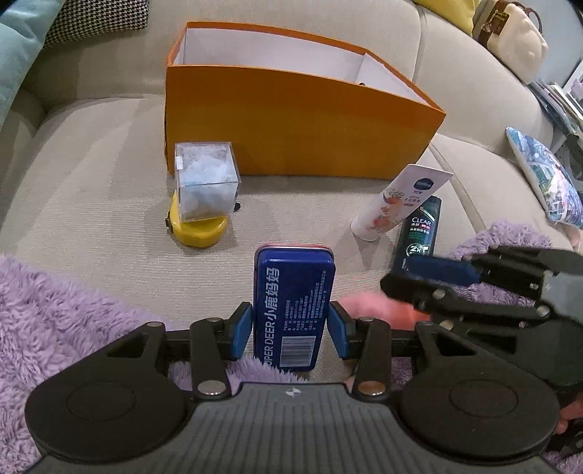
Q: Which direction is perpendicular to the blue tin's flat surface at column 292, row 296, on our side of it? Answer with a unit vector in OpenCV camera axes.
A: x=0.08, y=0.19, z=-0.98
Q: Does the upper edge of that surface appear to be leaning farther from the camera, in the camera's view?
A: No
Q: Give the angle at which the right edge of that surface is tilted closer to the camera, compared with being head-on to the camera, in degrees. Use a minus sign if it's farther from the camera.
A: -5
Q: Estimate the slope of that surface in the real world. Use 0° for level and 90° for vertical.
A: 47°
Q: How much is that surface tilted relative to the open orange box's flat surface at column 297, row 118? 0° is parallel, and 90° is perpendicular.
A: 51°
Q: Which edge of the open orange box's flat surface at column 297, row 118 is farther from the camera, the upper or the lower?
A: Lower
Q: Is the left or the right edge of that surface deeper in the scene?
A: Right
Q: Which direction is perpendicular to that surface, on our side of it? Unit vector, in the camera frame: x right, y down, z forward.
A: x=0.27, y=0.85, z=-0.46
